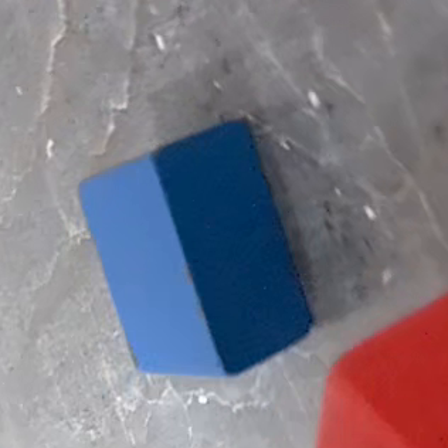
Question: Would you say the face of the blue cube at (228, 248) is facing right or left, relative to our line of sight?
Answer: Right.

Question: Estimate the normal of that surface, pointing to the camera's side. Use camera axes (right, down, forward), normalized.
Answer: [0.44, -0.11, -0.89]

